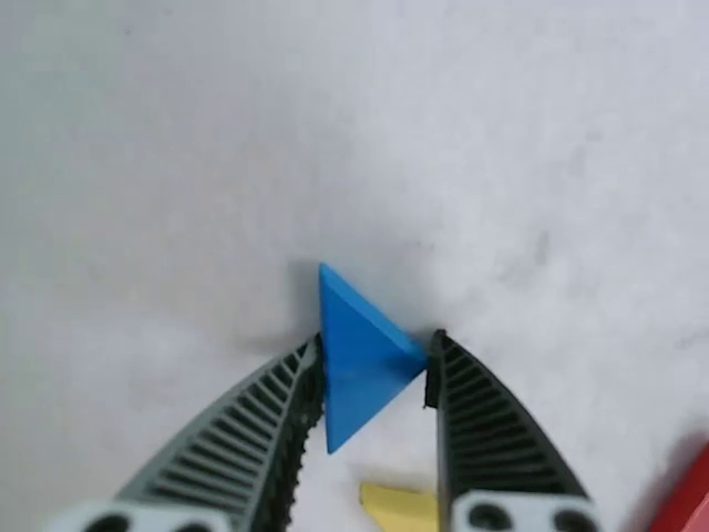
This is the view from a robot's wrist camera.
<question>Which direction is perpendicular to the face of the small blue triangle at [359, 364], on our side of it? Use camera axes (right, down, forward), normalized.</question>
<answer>[0.00, 0.31, -0.95]</answer>
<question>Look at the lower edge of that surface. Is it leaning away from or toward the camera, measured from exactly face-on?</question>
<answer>Away</answer>
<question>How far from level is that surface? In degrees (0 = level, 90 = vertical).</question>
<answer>0°</answer>
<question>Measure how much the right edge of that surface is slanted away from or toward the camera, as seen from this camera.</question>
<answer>0°</answer>
